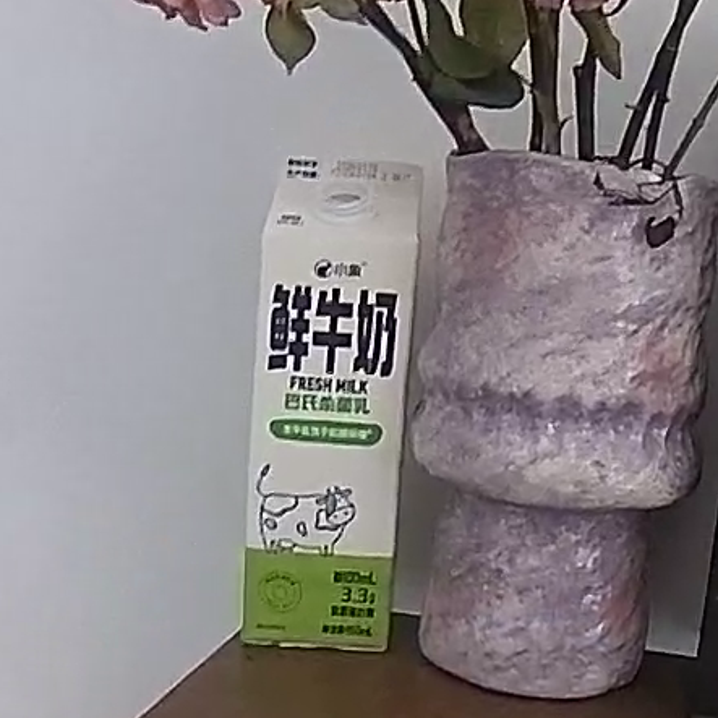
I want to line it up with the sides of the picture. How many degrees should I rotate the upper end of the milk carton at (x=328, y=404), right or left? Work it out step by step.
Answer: Ends: upper (x=344, y=158); lower (x=318, y=651)
Result: Turn it 3 deg left
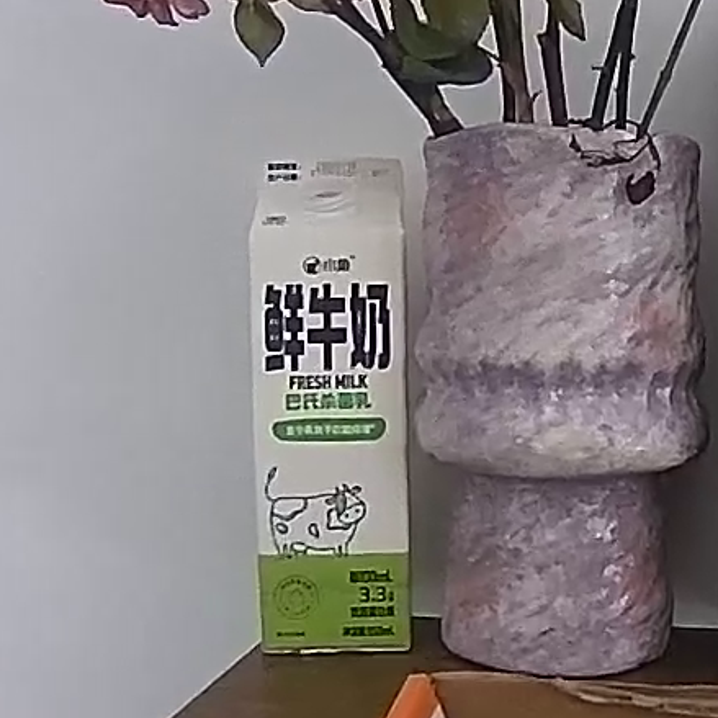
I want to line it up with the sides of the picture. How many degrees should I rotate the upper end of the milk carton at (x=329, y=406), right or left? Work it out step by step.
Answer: Ends: upper (x=326, y=159); lower (x=338, y=652)
Result: Turn it 1 deg right
